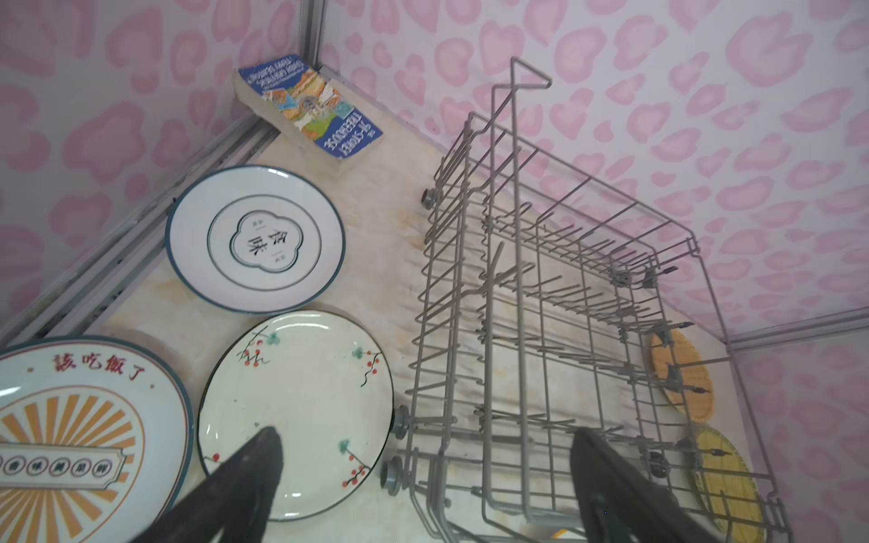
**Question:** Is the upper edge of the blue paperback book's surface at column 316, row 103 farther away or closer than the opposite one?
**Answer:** Farther away.

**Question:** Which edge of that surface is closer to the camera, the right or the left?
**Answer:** The left edge.

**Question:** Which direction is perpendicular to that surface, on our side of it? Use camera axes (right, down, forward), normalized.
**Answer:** x=0.47, y=-0.46, z=-0.75

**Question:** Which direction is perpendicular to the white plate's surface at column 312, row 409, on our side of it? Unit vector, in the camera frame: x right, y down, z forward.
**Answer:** x=0.43, y=-0.41, z=-0.80

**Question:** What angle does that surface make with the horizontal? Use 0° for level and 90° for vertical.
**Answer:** 1 deg.

